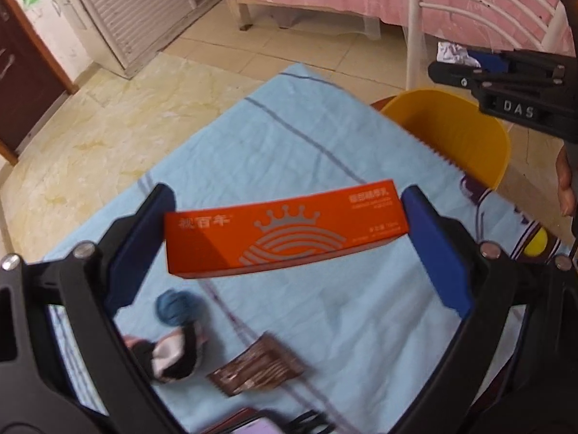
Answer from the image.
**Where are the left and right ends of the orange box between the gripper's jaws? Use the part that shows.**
column 165, row 250 and column 402, row 205

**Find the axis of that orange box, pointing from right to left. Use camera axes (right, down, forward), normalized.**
[-0.98, 0.19, -0.10]

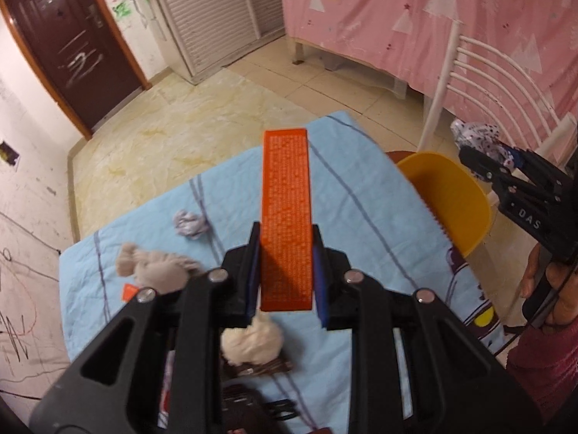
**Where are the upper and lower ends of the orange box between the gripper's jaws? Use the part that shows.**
column 285, row 128 and column 285, row 311

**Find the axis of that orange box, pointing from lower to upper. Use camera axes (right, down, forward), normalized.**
[-0.01, -0.98, 0.22]

